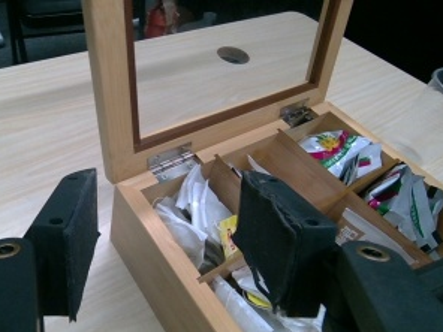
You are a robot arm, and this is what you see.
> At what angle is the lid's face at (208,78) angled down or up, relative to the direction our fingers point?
5° down
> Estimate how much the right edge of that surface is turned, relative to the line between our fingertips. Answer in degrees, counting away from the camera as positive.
30
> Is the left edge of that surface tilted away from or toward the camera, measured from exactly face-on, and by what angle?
41° toward
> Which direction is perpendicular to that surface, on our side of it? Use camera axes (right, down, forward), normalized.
[0.68, 0.30, -0.67]
